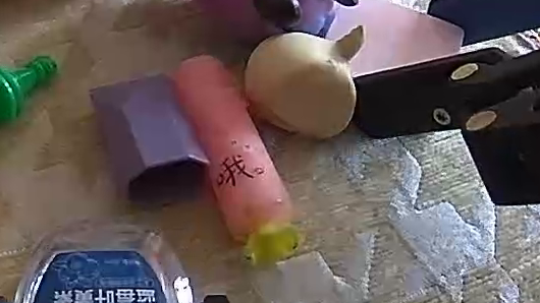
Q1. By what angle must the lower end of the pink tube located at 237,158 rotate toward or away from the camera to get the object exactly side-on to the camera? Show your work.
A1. Ends: lower 276,262; upper 197,55
Axis, upper to lower (right, down, forward): (0.33, 0.80, -0.50)
Result: Turn it 31 deg away from the camera

